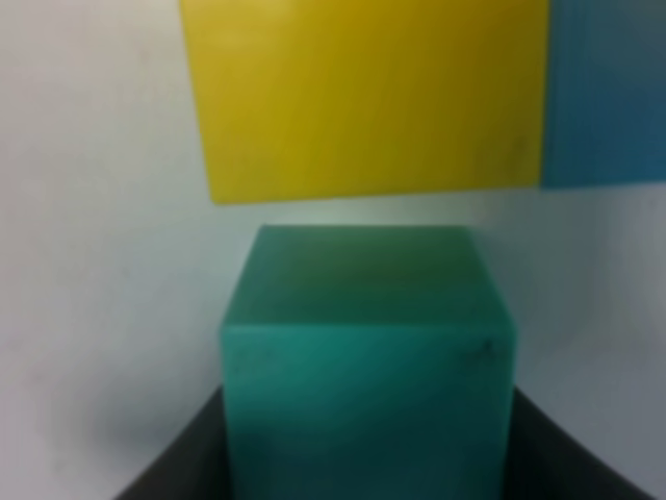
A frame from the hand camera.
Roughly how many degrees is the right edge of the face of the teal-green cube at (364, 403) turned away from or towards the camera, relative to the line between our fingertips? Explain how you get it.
Normal (right, down, forward): (-0.02, 0.34, -0.94)
Line between the fingertips: (1.00, -0.01, 0.00)
Result: 1 degree towards
